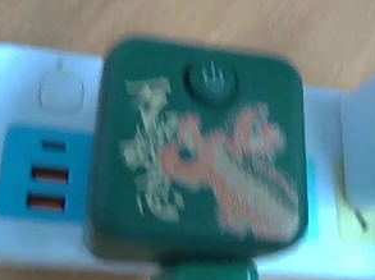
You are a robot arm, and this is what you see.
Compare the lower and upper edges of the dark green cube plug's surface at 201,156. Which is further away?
the upper edge
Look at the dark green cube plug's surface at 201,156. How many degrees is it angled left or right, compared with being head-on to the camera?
right by 14 deg
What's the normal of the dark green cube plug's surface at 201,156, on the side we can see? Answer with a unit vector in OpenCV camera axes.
[0.21, -0.31, -0.93]
